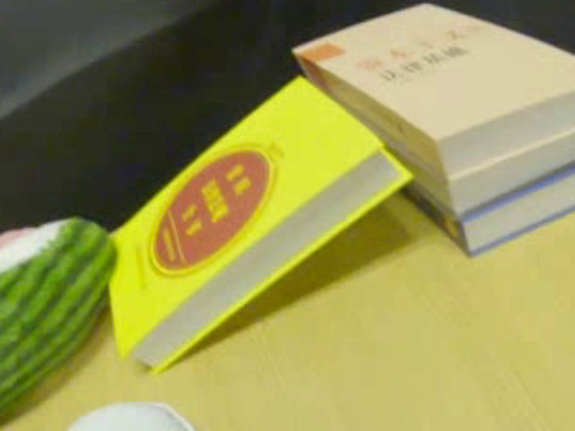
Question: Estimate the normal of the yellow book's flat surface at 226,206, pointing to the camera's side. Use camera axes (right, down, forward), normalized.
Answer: [-0.62, -0.56, -0.55]

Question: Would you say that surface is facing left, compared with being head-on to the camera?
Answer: Yes.

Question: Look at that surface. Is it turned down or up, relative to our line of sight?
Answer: Up.

